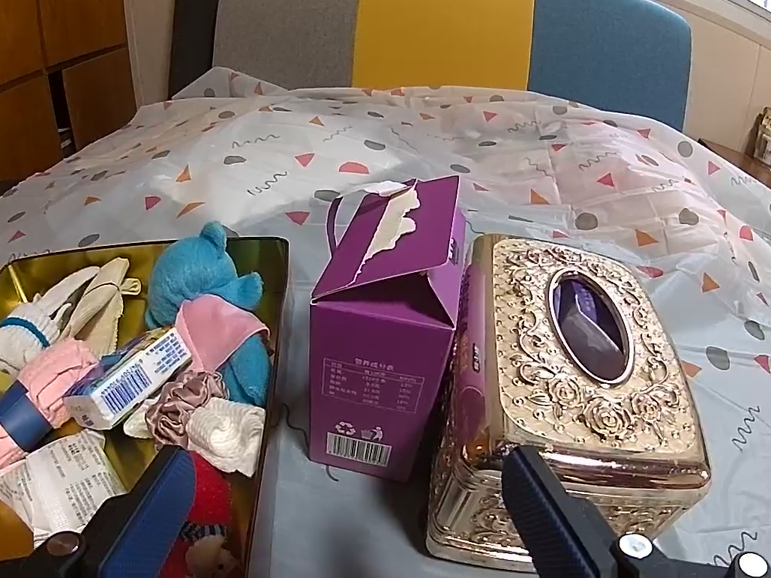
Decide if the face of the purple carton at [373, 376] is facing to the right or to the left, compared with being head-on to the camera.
to the left

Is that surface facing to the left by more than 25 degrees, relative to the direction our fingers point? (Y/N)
N

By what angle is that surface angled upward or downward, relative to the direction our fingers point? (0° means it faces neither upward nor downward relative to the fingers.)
downward by 24 degrees

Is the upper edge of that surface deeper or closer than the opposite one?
closer

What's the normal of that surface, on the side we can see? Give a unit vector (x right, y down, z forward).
(-0.14, 0.56, -0.82)

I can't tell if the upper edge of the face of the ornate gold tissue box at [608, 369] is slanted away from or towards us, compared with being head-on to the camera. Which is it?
away from us

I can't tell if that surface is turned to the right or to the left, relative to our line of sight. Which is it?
to the right

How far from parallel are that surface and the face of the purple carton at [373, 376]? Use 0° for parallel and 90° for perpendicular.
88 degrees

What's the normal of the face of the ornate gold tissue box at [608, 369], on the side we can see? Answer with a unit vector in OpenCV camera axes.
(0.08, -0.80, -0.60)

